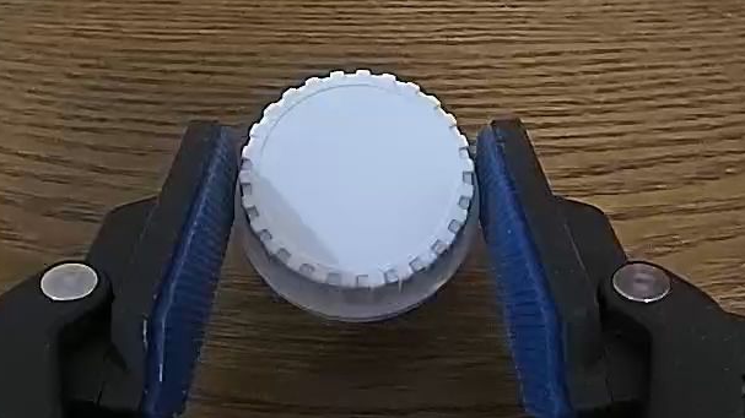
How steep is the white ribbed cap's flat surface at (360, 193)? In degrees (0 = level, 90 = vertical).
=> 7 deg.
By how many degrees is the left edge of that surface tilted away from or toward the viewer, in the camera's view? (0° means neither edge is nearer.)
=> Away by 1 deg.
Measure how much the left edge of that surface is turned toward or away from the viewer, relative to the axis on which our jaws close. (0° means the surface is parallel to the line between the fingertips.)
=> Away by 2 deg.
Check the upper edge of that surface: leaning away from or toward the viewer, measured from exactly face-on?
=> Away.
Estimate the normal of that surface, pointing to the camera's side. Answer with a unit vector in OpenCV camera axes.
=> x=-0.01, y=-0.33, z=-0.94
